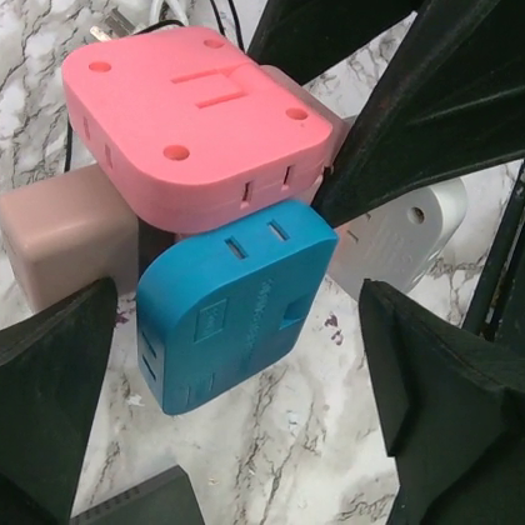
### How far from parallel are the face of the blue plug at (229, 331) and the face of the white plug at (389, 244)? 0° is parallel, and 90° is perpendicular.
78°.

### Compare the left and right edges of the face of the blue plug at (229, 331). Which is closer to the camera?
The left edge.

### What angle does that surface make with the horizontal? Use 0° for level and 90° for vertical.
59°.

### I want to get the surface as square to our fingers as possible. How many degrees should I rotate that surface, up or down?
Turn it 1° up.

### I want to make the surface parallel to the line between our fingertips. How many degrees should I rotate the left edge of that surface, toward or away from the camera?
Turn it 34° away from the camera.

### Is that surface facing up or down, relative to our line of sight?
Down.

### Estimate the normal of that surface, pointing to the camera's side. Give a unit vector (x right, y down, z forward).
(0.55, 0.68, -0.49)

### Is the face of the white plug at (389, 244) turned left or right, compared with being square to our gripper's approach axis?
Left.

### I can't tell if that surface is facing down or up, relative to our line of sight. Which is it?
Down.

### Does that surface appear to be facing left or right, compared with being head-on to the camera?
Left.

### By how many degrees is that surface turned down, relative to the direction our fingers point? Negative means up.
-14

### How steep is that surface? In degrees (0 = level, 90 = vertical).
79°.

